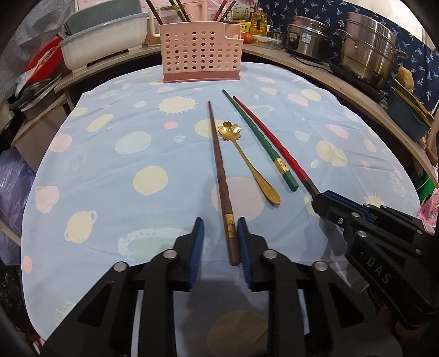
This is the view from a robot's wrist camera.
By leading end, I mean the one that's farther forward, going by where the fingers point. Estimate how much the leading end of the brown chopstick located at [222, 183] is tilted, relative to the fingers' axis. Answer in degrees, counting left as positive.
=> 8
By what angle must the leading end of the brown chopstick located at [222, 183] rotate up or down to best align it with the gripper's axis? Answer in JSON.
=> {"turn": "down", "degrees": 35}
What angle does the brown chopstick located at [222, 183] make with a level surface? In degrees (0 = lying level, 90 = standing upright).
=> 1 degree.
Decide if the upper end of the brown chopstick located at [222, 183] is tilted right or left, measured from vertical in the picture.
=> Left.
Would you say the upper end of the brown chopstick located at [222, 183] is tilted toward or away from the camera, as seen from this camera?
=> Away.
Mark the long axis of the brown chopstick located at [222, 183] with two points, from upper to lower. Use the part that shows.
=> [209, 101] and [235, 265]
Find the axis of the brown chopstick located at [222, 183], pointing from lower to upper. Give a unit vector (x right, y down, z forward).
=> (-0.12, -0.76, 0.63)
